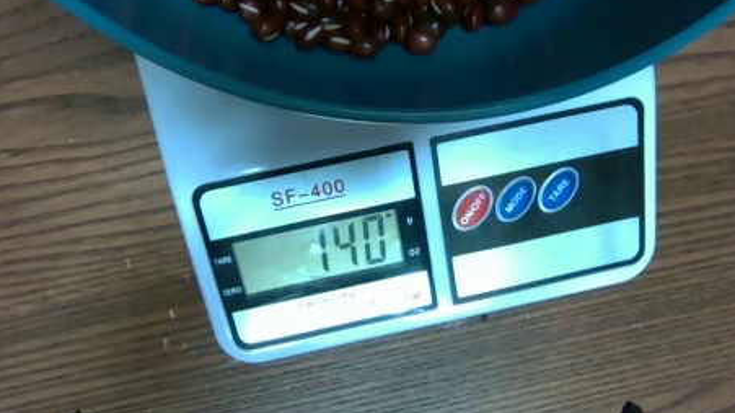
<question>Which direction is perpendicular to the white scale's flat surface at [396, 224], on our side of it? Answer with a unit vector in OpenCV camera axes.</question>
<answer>(0.10, 0.21, -0.97)</answer>
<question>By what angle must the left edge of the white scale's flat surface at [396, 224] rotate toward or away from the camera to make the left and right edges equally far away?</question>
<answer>Turn it 9° away from the camera</answer>
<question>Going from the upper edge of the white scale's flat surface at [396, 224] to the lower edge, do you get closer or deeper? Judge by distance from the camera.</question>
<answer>Deeper</answer>
